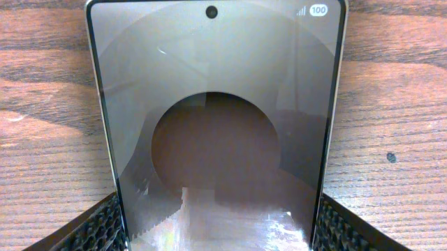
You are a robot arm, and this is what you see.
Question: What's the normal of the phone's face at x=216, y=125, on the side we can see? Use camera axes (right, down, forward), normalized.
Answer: [0.00, 0.32, -0.95]

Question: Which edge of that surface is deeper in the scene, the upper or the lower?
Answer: The lower edge.

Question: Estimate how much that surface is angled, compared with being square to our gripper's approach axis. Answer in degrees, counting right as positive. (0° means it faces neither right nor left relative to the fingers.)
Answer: 0

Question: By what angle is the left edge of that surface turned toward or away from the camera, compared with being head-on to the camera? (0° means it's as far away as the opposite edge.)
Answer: Away from the camera by 2°.

